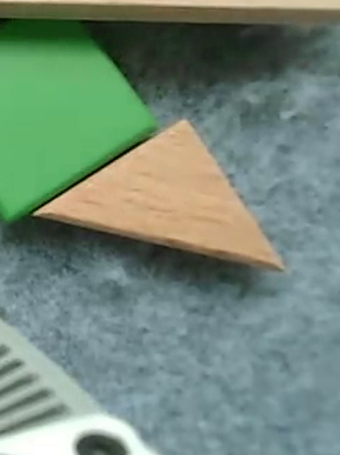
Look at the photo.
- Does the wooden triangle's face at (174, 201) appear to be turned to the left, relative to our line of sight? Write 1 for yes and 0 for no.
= 0
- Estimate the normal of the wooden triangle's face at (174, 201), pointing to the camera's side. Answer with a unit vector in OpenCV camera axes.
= [0.34, 0.01, -0.94]
